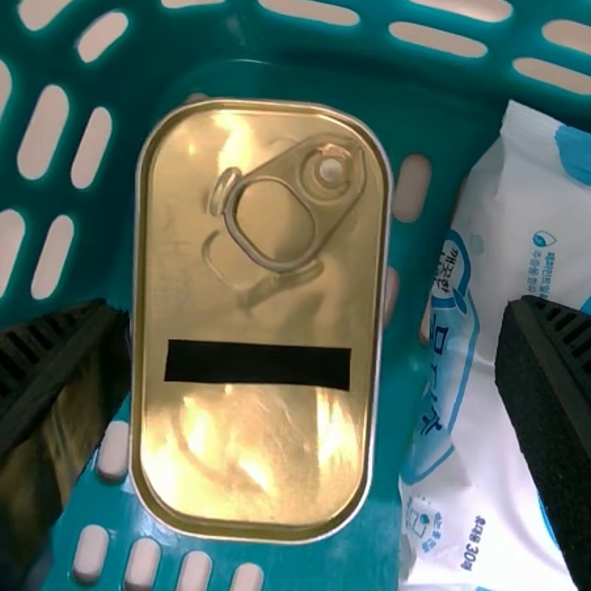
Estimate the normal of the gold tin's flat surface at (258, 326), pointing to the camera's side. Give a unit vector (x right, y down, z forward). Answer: (-0.09, 0.13, -0.99)
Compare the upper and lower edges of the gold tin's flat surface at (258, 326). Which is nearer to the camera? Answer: upper
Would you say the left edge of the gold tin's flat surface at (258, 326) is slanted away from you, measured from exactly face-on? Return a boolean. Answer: true
